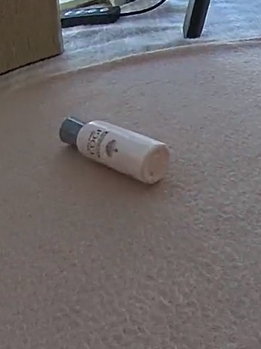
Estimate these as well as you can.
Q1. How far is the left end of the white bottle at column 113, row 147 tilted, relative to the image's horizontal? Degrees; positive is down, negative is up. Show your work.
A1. Ends: left column 61, row 125; right column 166, row 171
Result: -24

